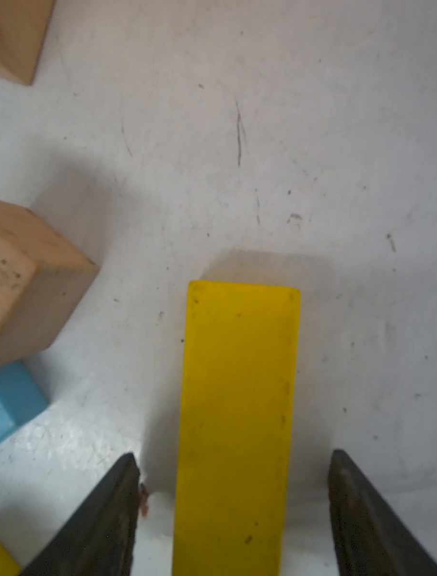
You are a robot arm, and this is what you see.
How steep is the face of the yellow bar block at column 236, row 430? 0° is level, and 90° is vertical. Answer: 1 deg
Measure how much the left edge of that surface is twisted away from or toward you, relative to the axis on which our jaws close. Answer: 3 deg away
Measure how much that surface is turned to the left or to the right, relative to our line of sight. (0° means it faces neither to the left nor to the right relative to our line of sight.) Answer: 2 deg left
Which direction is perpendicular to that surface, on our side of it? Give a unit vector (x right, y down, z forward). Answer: x=-0.09, y=0.03, z=-1.00
